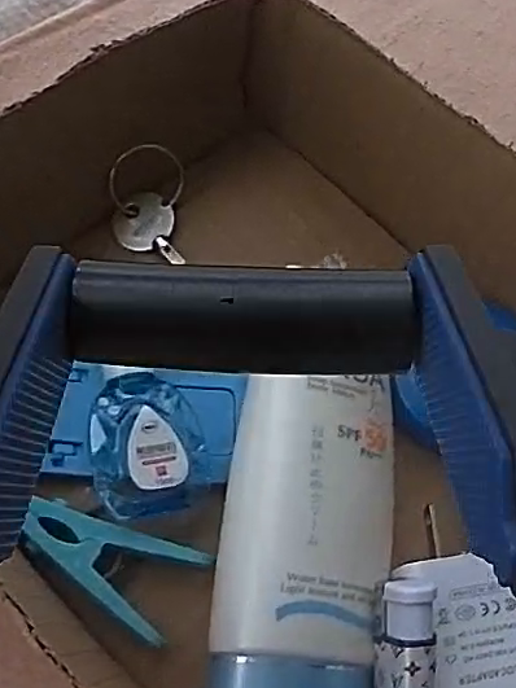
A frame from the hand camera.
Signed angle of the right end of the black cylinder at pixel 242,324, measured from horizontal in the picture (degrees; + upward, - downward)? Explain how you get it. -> Ends: right 421,320; left 63,319
Result: 0
